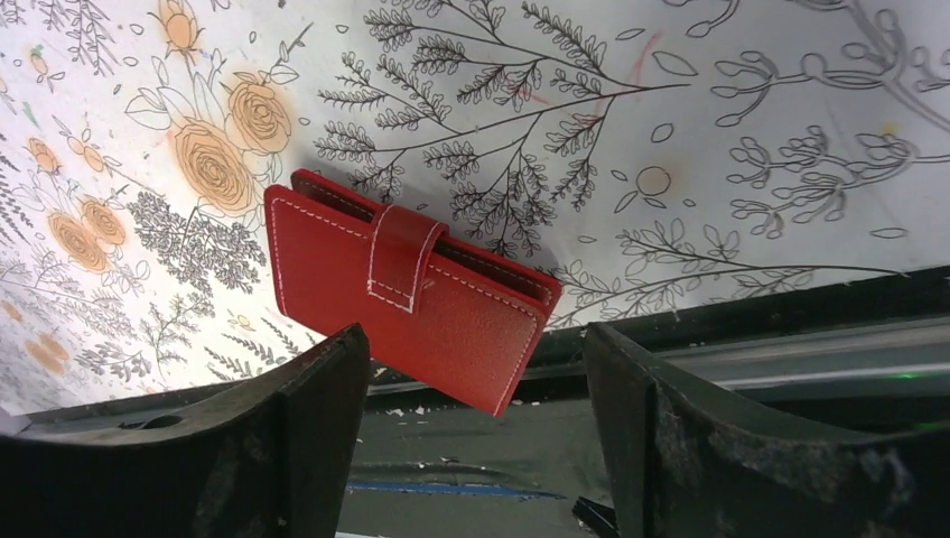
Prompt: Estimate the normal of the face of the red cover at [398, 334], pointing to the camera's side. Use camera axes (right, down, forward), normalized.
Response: x=-0.37, y=0.57, z=-0.73

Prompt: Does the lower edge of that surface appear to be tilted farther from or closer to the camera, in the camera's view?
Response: Farther from the camera

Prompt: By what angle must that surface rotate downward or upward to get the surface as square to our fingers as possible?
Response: Turn it 12 deg downward

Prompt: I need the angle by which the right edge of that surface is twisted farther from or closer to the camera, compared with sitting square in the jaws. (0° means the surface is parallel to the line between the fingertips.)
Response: 21 deg closer to the camera

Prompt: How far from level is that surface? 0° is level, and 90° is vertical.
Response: 2 deg

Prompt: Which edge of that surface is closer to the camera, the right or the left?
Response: The right edge

